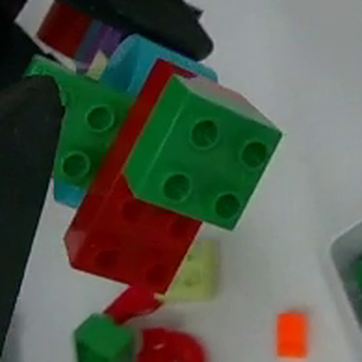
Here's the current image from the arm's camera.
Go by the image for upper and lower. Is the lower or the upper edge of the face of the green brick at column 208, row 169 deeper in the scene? lower
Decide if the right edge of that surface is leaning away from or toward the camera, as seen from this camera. away
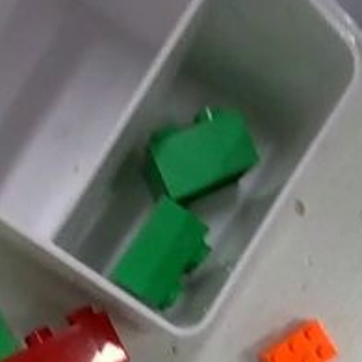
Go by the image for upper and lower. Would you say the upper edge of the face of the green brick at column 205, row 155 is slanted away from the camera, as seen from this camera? yes
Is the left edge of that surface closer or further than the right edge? closer
